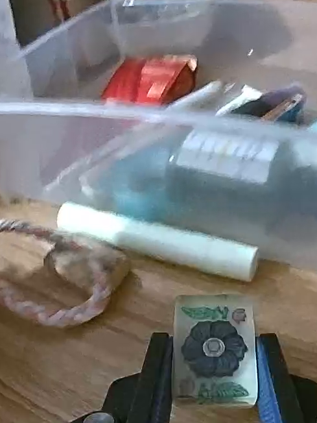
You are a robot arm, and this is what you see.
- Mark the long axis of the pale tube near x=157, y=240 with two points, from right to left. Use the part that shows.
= x=256, y=268 and x=58, y=212
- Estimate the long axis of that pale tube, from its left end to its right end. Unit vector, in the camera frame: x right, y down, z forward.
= x=0.89, y=0.22, z=-0.41
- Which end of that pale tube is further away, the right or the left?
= Left
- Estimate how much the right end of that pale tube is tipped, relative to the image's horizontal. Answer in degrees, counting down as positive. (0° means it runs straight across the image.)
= 16
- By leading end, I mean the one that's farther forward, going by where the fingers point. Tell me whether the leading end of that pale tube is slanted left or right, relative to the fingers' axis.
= Left
